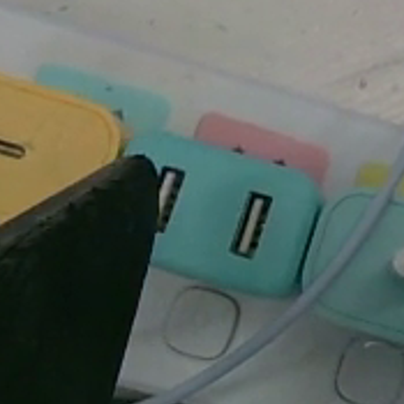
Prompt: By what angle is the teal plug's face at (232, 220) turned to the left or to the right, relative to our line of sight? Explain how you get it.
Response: Normal (right, down, forward): [-0.13, -0.09, -0.99]
Result: To the left by 6°.

